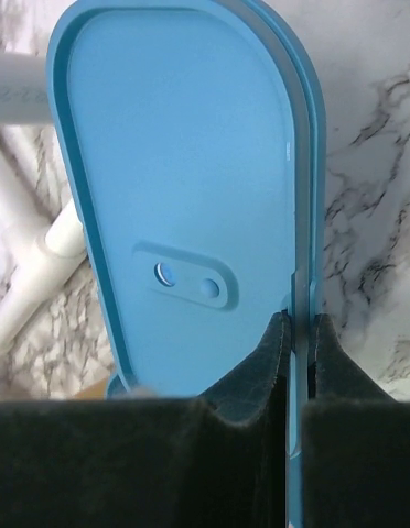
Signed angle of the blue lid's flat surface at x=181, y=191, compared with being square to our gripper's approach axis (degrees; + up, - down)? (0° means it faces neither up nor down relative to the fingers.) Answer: 24
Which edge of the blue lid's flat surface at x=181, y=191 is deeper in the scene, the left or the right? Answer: the left edge
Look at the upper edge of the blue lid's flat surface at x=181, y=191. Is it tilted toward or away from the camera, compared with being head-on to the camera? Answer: toward the camera
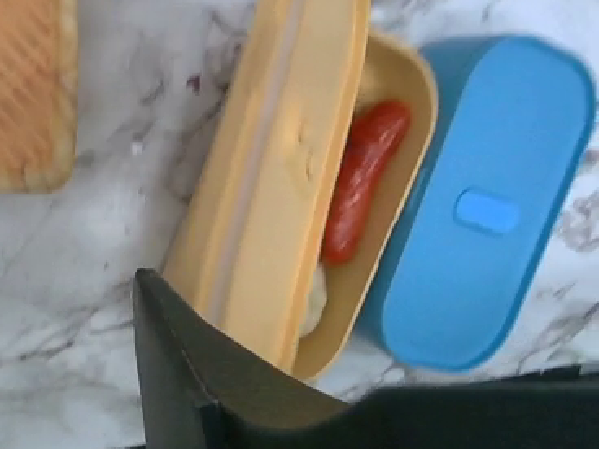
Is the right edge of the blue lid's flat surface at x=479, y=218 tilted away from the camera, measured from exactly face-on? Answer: yes
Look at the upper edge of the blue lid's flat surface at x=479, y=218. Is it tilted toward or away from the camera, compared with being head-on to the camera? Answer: toward the camera
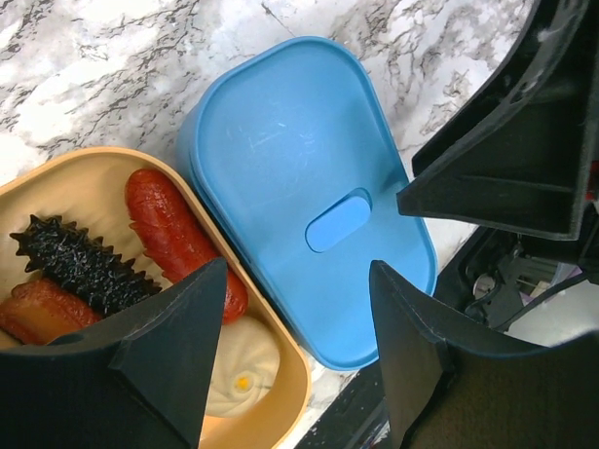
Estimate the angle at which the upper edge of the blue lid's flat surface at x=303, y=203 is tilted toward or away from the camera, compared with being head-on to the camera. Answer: toward the camera by 7°
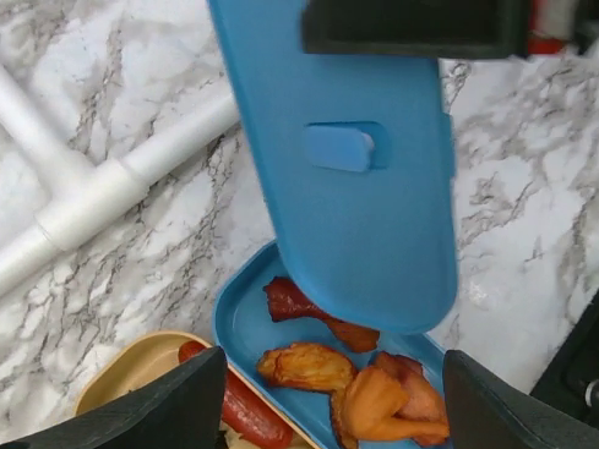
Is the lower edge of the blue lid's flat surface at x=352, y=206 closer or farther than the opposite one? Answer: farther
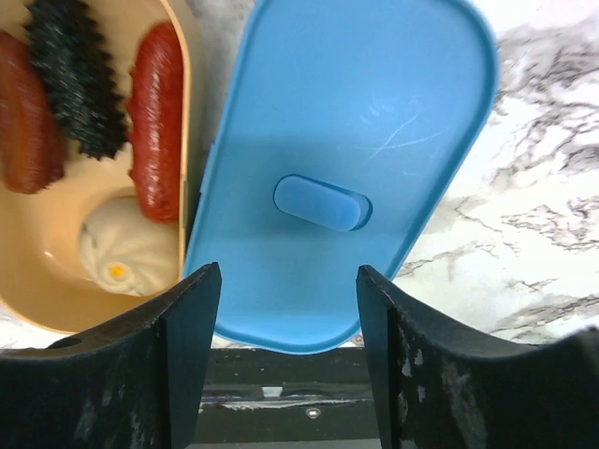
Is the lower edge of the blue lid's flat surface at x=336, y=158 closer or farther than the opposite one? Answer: farther
